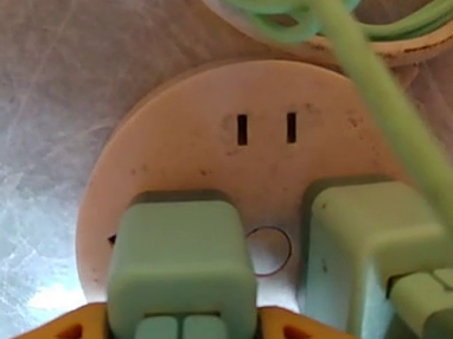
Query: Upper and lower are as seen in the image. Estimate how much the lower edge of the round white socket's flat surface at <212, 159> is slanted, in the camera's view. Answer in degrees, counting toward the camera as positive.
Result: -10
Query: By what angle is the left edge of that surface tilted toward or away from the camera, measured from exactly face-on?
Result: Toward by 3 degrees
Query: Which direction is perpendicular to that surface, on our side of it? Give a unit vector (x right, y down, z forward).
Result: [0.08, 0.20, -0.98]
